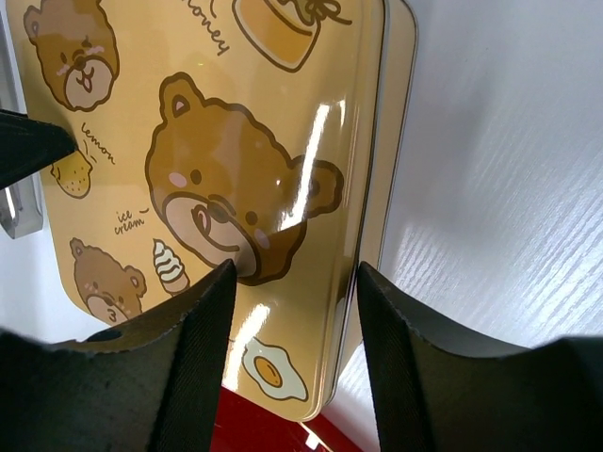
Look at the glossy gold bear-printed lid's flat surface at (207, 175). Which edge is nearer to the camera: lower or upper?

Upper

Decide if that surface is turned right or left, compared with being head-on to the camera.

Left

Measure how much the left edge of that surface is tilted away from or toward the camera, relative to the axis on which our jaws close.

28° away

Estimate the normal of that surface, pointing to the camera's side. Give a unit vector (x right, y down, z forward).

[-0.47, 0.30, -0.83]

